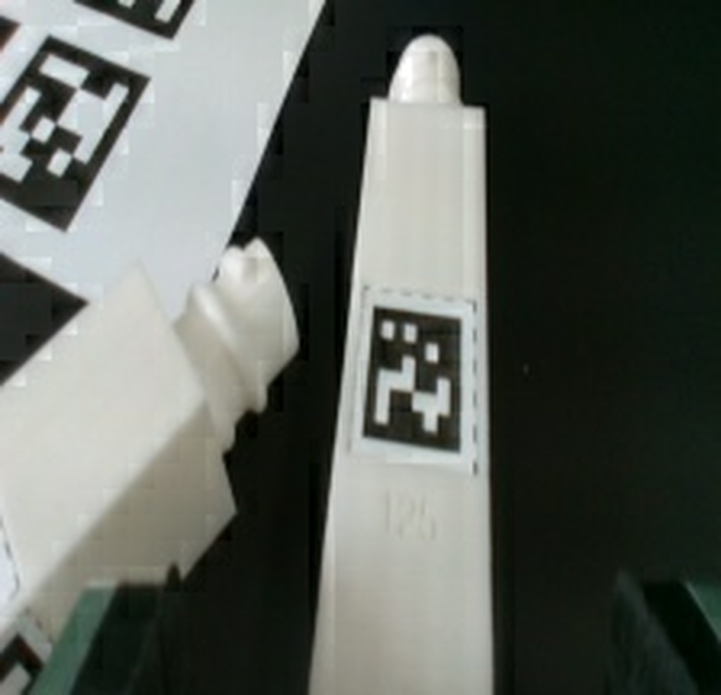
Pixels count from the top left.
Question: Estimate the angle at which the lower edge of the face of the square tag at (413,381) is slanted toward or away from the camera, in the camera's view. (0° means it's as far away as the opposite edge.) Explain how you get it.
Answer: Normal (right, down, forward): (-0.02, -0.62, -0.79)
Result: 36 degrees toward the camera

